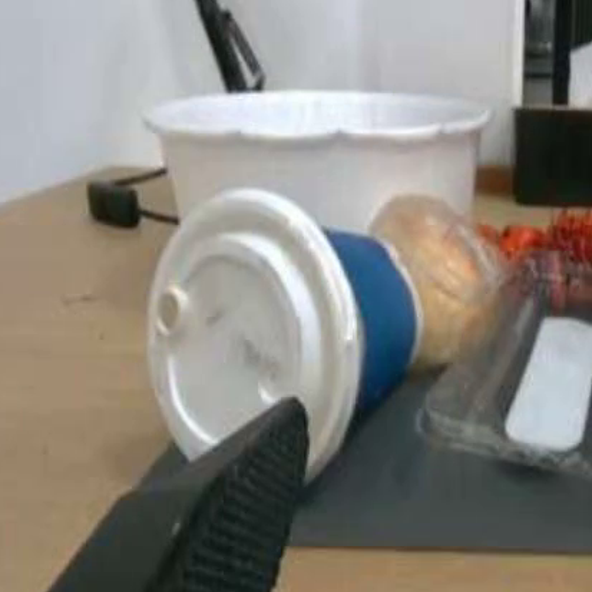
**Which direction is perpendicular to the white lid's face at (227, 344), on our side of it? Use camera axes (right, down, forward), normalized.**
(-0.52, 0.00, -0.86)

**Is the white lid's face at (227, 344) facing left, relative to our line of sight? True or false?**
True.

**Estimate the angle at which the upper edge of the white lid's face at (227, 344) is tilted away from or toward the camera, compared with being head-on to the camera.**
Toward by 3°.

